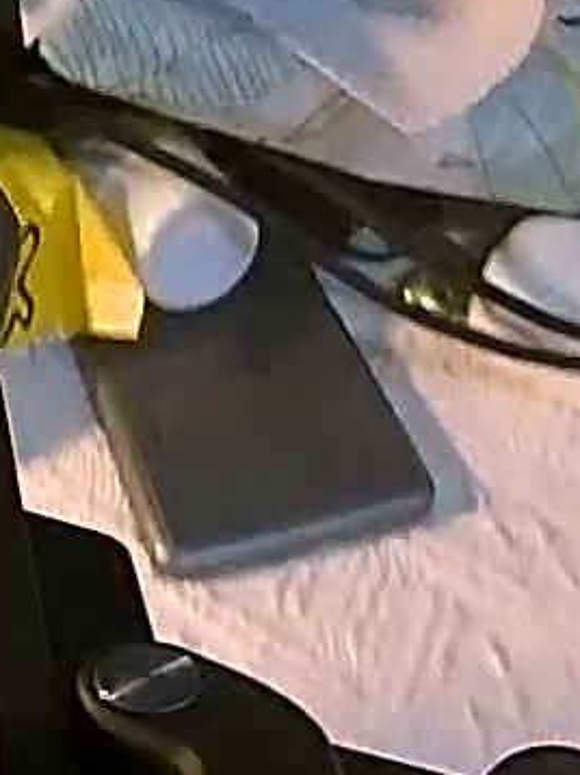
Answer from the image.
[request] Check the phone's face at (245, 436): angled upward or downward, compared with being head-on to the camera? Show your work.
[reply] Normal (right, down, forward): (0.12, -0.66, -0.74)
Result: up
